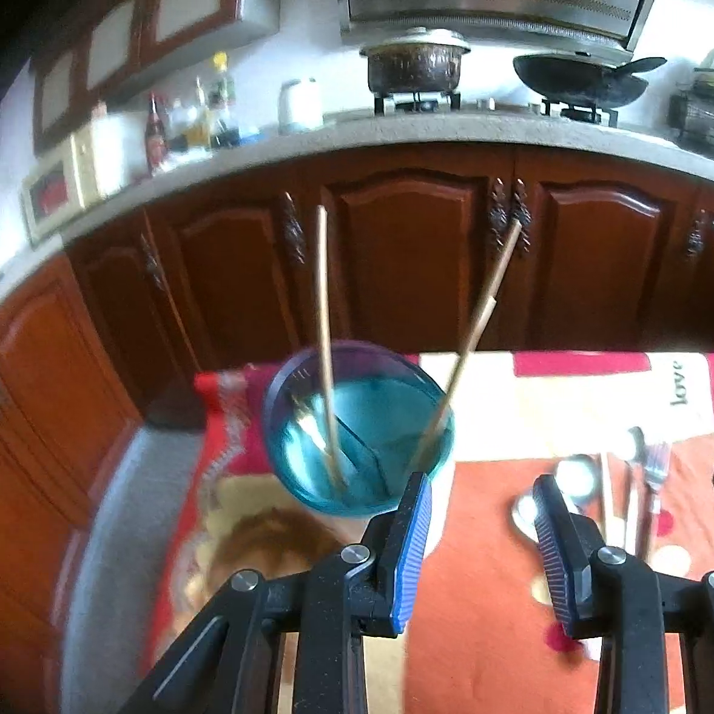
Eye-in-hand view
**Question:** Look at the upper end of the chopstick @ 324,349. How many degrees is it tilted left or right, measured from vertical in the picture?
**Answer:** Left by 3°

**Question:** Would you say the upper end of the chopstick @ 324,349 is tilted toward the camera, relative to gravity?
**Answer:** No

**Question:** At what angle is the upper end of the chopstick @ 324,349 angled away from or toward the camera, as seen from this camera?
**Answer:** Toward the camera by 3°

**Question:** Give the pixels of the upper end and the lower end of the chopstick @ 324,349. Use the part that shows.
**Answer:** 324,205 and 340,492

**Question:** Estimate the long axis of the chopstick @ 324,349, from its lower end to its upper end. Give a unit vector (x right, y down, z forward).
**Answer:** [-0.06, -1.00, -0.07]

